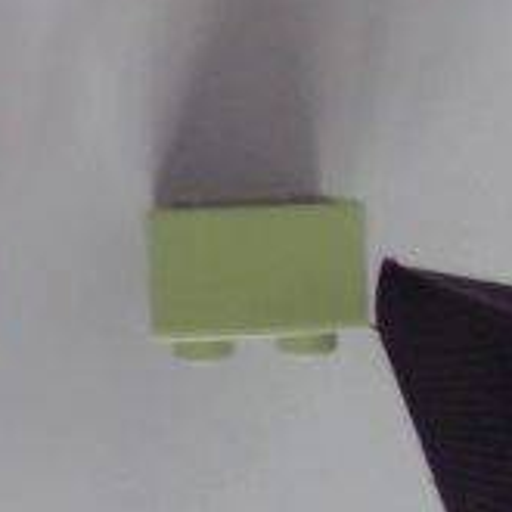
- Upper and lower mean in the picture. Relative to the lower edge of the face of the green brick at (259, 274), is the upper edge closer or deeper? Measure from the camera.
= Closer
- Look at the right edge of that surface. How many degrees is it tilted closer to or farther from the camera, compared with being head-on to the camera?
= 7 degrees farther
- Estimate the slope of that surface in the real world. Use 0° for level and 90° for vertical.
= 1 degree
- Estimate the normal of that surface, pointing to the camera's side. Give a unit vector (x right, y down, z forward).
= (0.12, 0.12, -0.99)
